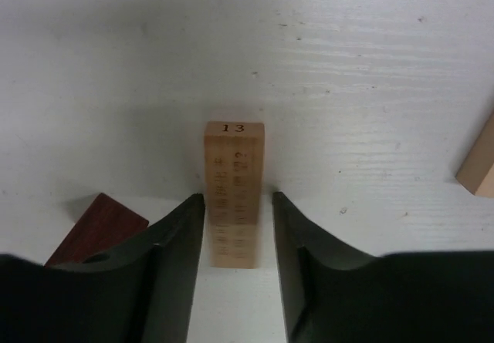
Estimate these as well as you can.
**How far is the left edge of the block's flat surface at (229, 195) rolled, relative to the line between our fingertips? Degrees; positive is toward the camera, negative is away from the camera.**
0

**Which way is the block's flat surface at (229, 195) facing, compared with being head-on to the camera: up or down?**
Down.

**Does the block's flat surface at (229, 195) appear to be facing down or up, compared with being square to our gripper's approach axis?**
Up.

